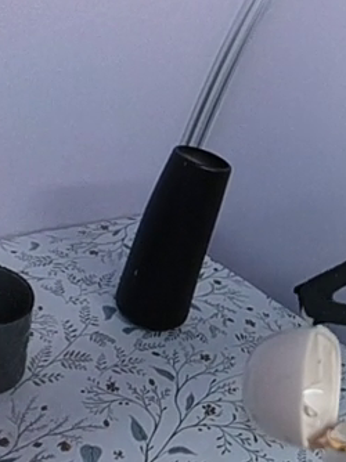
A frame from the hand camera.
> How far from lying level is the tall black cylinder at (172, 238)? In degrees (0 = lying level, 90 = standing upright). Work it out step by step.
Ends: upper (206, 151); lower (143, 327)
Axis, lower to upper (right, down, forward): [0.32, -0.88, -0.35]
Up: [0.30, -0.87, -0.39]
Result: 88°
